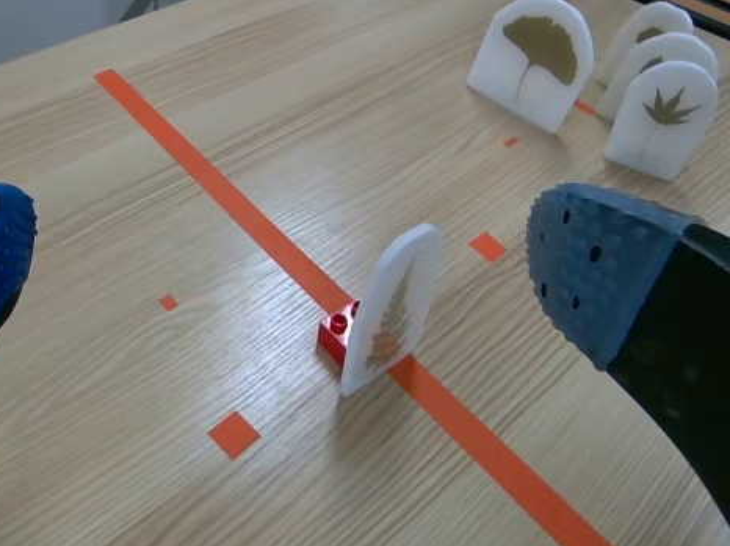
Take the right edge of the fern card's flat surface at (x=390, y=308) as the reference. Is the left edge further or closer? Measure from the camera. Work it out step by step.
Normal (right, down, forward): x=0.69, y=0.60, z=-0.42
Result: Closer
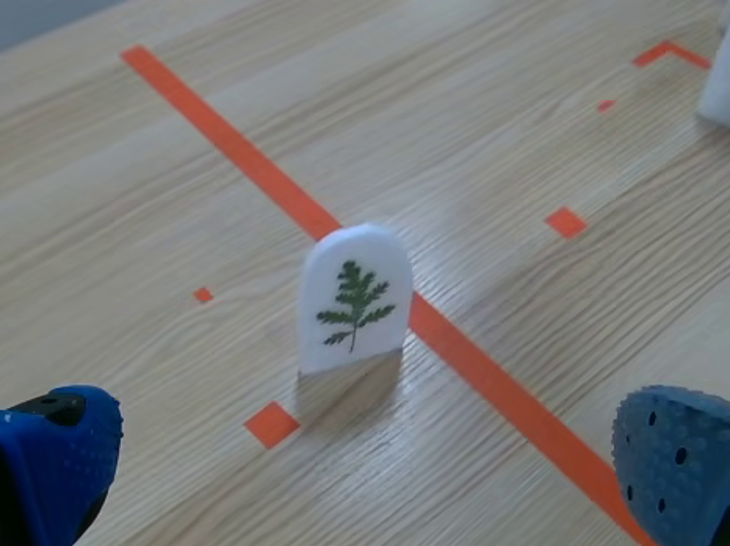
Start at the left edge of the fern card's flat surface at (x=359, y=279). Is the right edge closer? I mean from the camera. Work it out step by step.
Normal (right, down, forward): x=0.32, y=0.70, z=-0.64
Result: No
